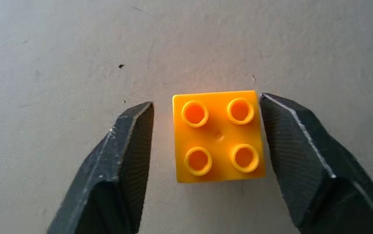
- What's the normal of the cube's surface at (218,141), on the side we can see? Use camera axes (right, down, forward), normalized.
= (-0.01, -0.09, -1.00)
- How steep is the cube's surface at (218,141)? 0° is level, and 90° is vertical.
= 6°
